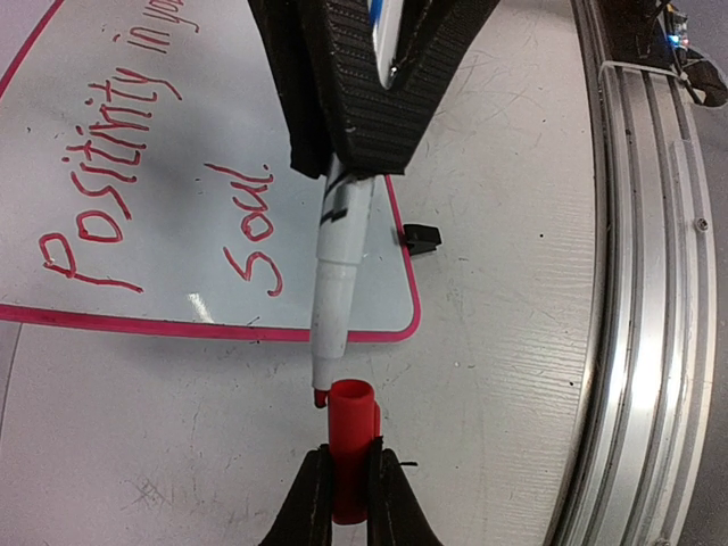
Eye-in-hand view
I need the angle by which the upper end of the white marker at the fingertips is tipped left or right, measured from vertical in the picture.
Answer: right by 7°
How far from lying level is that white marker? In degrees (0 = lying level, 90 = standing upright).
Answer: 28°
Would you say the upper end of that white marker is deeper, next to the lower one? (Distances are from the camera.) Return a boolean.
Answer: false
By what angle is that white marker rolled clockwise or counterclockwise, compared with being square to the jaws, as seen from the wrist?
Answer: clockwise by 8°
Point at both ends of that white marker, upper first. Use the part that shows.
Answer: (352, 158) and (320, 406)
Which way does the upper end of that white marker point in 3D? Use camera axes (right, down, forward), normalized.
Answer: (0.14, -0.96, -0.22)
